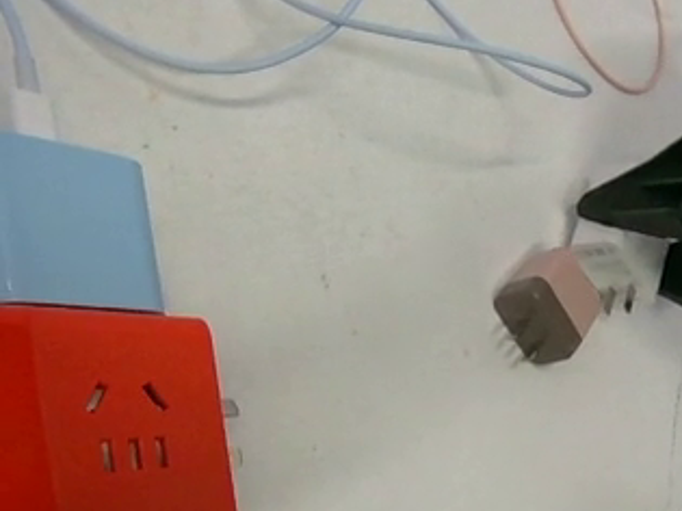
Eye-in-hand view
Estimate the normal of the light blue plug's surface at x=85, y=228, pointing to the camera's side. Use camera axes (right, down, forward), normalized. [0.61, -0.28, -0.74]
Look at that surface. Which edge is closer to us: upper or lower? lower
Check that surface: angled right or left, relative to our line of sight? right
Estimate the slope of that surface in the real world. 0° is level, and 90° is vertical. 2°
